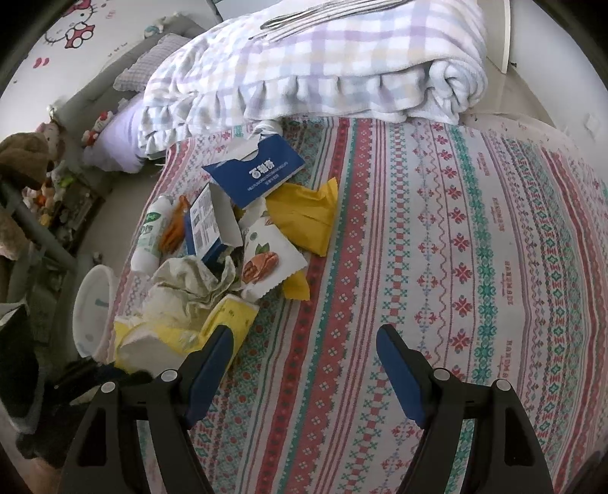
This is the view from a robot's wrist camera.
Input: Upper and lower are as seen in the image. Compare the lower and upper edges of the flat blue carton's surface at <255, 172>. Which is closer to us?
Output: lower
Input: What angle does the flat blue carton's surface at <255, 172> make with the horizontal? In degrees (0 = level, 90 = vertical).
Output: 38°
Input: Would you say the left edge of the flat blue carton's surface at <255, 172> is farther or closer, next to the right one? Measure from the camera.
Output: closer
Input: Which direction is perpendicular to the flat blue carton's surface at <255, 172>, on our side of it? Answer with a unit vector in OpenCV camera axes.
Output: [0.35, -0.22, -0.91]
